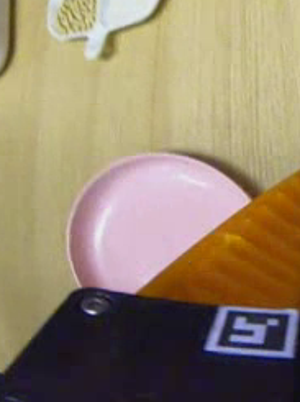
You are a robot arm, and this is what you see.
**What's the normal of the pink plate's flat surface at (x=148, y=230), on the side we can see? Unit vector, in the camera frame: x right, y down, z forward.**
[-0.54, -0.03, -0.84]

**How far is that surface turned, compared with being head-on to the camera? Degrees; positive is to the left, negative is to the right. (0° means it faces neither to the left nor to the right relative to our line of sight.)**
33

